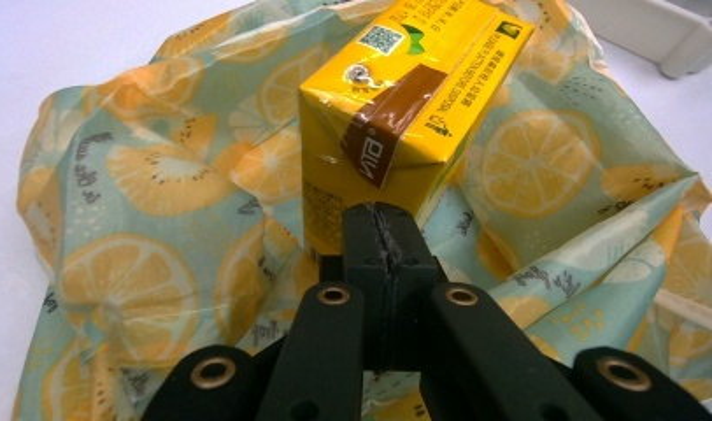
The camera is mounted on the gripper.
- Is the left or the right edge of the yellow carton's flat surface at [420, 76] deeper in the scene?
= Right
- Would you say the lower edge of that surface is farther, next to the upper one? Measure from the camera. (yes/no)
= No
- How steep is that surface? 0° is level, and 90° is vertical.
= 1°
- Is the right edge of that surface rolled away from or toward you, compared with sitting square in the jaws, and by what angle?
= Away by 4°
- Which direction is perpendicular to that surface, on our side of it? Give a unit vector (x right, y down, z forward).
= [0.11, -0.45, -0.88]
